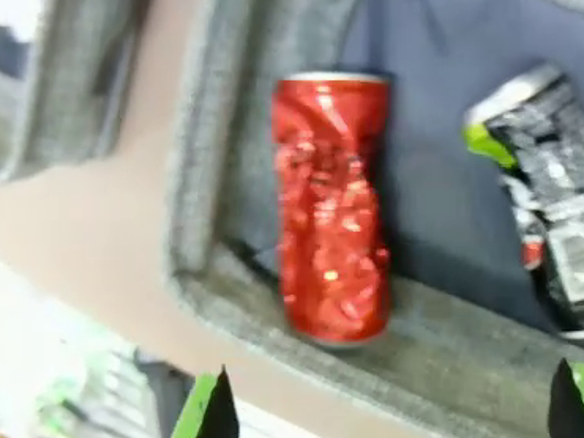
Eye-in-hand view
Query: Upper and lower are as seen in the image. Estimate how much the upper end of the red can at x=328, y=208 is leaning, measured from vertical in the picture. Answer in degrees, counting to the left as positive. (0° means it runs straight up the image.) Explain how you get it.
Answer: Ends: upper x=322, y=72; lower x=336, y=343
Result: 3
